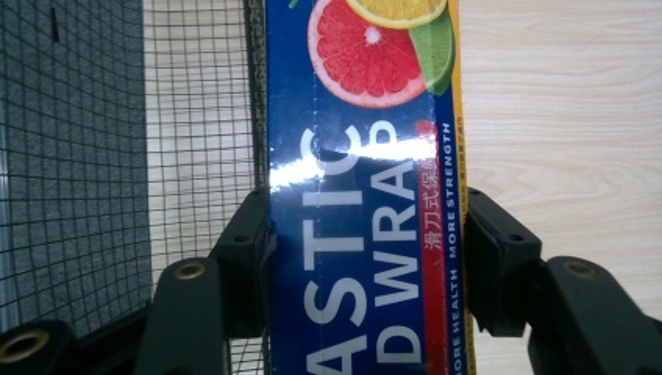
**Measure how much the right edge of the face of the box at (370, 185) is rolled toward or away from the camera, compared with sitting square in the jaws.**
Toward by 1°.

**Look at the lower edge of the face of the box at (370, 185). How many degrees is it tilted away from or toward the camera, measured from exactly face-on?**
Toward by 6°.

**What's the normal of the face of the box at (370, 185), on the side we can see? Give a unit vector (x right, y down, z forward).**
x=-0.02, y=-0.10, z=-1.00

